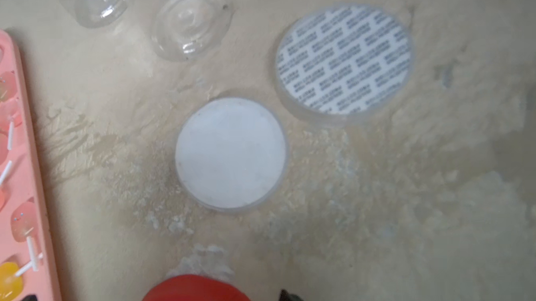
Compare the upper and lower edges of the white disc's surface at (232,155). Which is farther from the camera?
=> The upper edge.
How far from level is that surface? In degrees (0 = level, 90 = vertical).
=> 1 degree.
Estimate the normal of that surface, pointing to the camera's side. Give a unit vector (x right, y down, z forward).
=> x=0.01, y=-0.34, z=-0.94
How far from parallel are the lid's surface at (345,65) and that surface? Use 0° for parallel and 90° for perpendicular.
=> 2 degrees.
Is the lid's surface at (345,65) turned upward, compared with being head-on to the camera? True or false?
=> True.
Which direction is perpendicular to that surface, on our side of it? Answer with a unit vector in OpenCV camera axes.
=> x=-0.01, y=-0.32, z=-0.95
